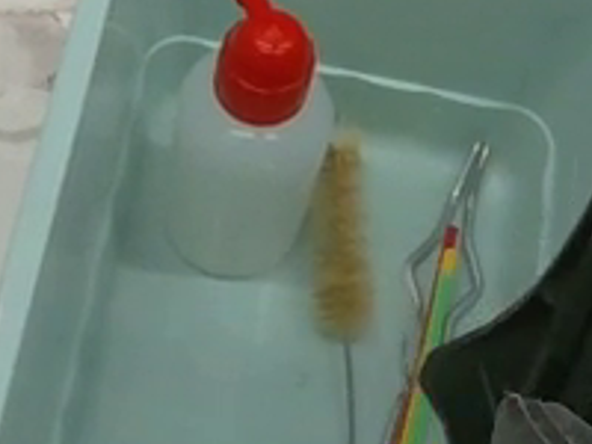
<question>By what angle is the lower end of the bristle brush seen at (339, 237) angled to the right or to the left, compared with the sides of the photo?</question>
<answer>1 deg to the right</answer>
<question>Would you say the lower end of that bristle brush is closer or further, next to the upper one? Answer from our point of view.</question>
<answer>Closer</answer>
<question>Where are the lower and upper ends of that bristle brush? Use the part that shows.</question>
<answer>(340, 341) and (338, 131)</answer>
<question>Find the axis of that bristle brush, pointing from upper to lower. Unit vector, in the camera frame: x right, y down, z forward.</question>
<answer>x=0.00, y=0.95, z=-0.32</answer>
